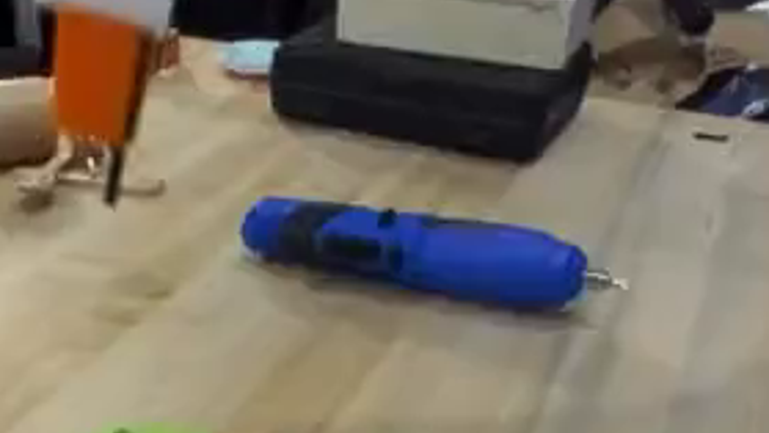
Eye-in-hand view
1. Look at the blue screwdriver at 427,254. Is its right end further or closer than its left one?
Closer
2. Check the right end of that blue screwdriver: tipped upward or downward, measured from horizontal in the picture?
Down
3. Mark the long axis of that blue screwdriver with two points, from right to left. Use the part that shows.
624,289 and 242,221
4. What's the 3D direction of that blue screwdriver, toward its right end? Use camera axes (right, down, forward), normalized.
x=0.95, y=0.17, z=-0.25
